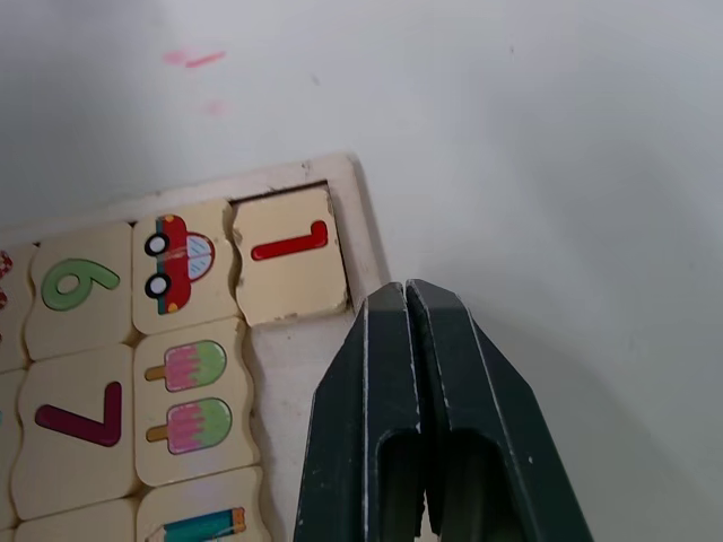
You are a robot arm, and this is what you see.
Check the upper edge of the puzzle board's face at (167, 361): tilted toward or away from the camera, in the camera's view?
Away from the camera
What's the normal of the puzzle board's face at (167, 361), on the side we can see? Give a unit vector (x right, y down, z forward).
(-0.06, -0.38, -0.92)
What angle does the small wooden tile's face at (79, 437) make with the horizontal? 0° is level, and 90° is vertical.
2 degrees
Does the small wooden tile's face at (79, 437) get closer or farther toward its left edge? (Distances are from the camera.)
Farther
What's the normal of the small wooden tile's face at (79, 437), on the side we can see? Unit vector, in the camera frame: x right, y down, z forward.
(-0.07, -0.38, -0.92)
